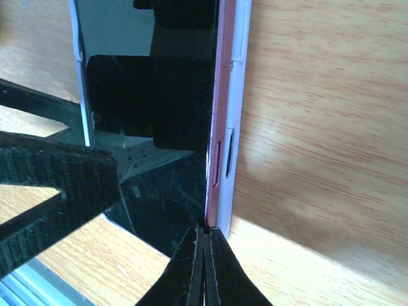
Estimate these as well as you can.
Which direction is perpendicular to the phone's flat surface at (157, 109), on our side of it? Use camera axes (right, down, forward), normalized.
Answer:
(-0.49, 0.25, -0.84)
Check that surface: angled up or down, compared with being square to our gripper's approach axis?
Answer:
Up
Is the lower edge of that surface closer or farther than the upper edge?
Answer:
Farther
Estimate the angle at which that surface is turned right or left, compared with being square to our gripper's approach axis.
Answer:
30° left
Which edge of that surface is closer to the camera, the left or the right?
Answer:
The right edge
